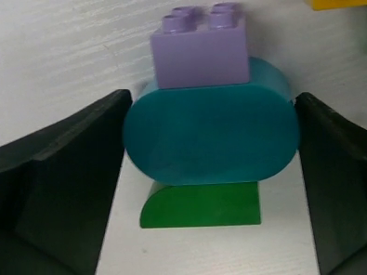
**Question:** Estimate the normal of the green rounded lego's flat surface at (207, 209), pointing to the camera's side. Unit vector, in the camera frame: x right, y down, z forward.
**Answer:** [-0.16, 0.45, -0.88]

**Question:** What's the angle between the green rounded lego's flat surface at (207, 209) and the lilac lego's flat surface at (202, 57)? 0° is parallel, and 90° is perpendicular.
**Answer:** 2 deg

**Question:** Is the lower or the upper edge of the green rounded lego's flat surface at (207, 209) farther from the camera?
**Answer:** lower

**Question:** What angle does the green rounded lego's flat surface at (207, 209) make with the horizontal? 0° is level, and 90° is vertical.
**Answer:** 2 deg

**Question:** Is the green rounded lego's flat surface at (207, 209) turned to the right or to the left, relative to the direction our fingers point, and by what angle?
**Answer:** 4 deg left

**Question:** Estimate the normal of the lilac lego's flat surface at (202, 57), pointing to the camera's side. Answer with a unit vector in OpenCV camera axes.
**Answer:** [-0.17, 0.48, -0.86]

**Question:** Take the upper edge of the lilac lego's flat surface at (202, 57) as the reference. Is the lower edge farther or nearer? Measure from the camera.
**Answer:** farther

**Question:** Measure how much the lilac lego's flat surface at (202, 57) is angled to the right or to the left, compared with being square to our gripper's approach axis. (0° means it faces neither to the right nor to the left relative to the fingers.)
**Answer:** 5 deg left

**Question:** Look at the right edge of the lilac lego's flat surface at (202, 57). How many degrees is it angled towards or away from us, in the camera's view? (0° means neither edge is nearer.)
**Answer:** 8 deg towards

